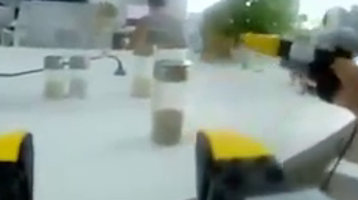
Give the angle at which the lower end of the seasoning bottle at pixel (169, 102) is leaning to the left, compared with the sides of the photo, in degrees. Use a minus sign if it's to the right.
5
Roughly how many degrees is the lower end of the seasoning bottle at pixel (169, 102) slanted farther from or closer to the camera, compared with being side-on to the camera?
Farther by 18°.
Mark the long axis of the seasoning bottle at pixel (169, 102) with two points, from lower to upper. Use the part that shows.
(165, 145) and (172, 59)
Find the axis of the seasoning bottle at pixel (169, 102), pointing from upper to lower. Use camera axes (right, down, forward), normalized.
x=-0.07, y=0.96, z=0.28
